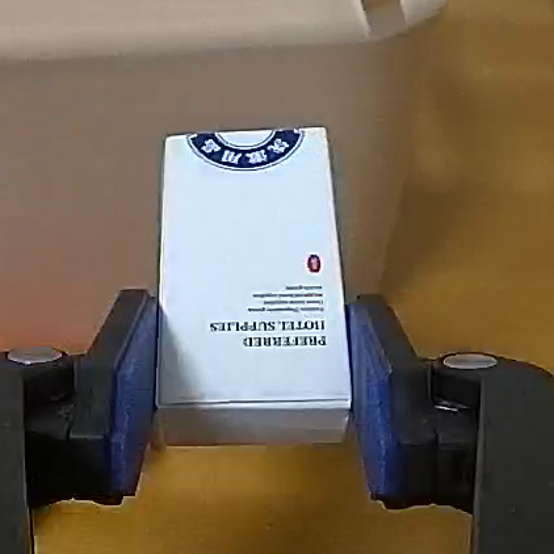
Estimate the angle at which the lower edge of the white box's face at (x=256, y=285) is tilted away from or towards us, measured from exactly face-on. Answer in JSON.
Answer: {"direction": "towards", "degrees": 38}
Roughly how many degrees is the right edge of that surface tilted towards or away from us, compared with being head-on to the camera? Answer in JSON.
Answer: {"direction": "towards", "degrees": 1}
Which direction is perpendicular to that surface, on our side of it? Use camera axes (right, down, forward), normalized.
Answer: [0.00, -0.62, -0.79]
